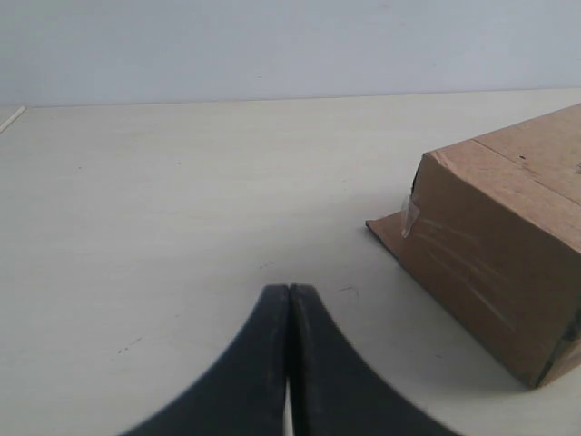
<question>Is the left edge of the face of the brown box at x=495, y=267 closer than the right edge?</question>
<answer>no</answer>
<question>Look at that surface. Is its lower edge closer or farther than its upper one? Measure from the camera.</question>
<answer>farther</answer>
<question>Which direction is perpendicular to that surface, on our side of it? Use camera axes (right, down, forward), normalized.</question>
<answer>(-0.85, 0.30, -0.43)</answer>
